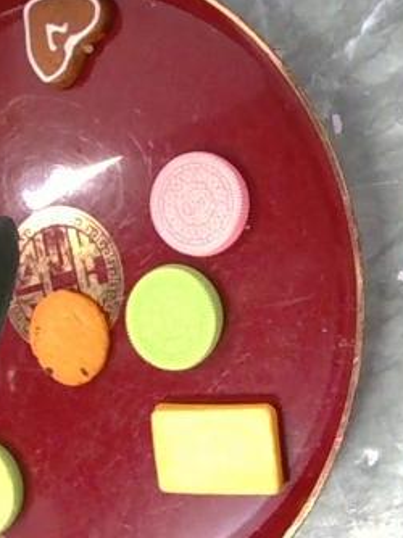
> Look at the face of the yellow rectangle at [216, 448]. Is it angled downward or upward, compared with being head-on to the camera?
downward
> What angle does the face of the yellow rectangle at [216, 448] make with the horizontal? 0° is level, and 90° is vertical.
2°
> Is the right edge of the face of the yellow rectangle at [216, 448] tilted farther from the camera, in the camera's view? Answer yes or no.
no
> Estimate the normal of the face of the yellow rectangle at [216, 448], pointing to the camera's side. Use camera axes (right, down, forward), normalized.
[-0.41, 0.09, -0.91]
